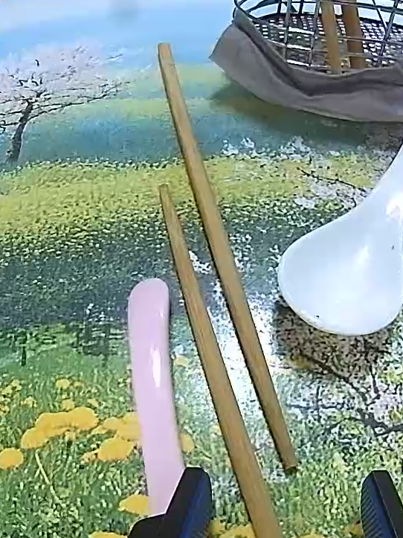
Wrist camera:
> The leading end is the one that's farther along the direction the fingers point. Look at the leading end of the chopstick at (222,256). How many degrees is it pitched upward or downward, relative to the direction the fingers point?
56 degrees upward
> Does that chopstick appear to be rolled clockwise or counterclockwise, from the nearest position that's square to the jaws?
Counterclockwise
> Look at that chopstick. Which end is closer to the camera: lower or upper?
The lower end
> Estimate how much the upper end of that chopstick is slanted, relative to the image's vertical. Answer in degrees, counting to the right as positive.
-17
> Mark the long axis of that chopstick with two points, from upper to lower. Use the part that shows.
(158,44) and (291,469)
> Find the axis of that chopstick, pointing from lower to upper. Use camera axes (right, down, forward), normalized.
x=-0.24, y=-0.81, z=0.53
